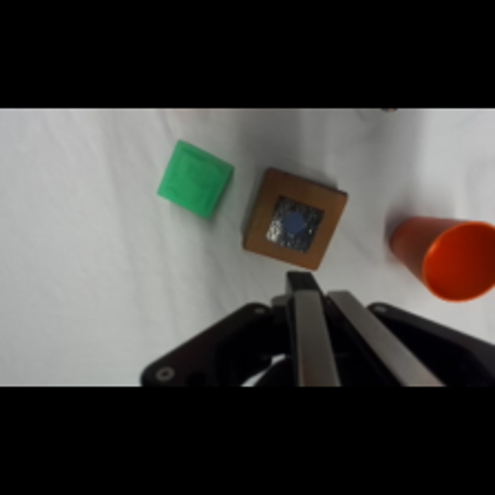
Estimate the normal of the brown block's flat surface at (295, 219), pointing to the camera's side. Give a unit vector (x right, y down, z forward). [0.00, 0.31, -0.95]
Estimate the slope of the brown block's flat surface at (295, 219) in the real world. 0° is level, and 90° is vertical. 2 degrees
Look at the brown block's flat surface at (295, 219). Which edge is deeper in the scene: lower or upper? the lower edge
